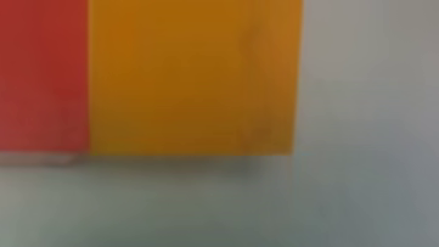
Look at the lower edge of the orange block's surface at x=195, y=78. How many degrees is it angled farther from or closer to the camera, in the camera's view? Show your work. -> Normal (right, down, forward): [0.27, -0.02, -0.96]
Result: closer by 5°
